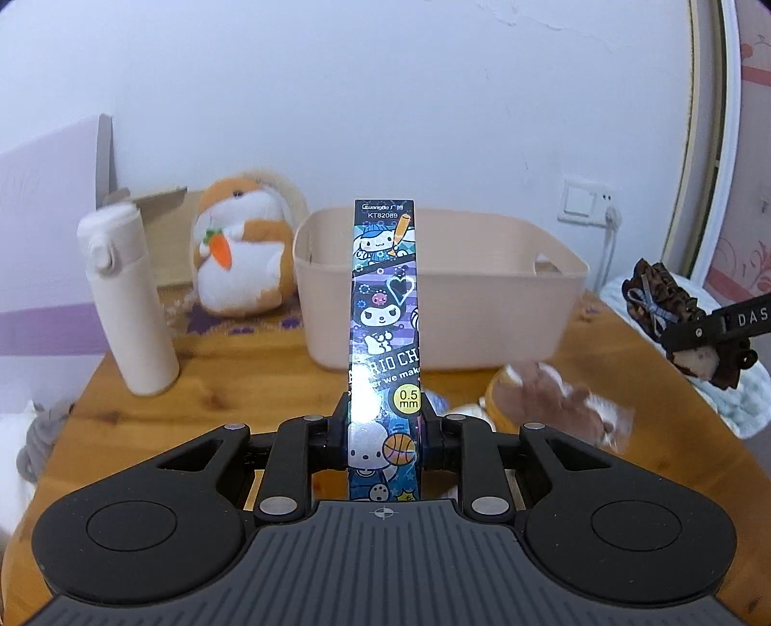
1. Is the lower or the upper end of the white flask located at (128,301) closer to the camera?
Upper.
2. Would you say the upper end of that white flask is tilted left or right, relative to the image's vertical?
Left.
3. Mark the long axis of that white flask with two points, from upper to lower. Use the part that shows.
(109,205) and (158,393)
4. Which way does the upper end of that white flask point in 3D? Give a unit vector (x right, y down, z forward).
x=0.10, y=-0.85, z=-0.51
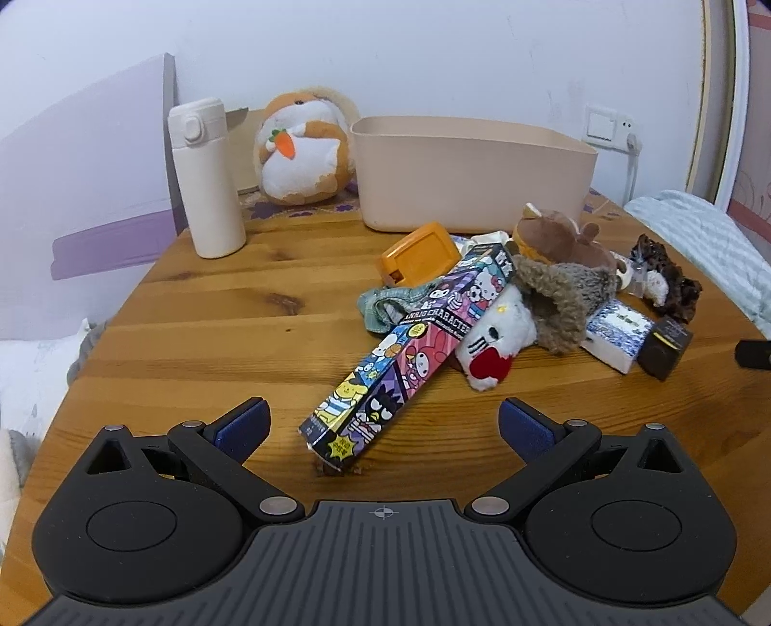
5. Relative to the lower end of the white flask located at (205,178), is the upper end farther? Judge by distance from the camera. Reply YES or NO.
NO
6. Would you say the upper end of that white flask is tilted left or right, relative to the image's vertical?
Left.
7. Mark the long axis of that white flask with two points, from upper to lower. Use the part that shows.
(191,101) and (224,255)
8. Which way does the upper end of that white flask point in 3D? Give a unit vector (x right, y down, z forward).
x=-0.01, y=-0.76, z=-0.65
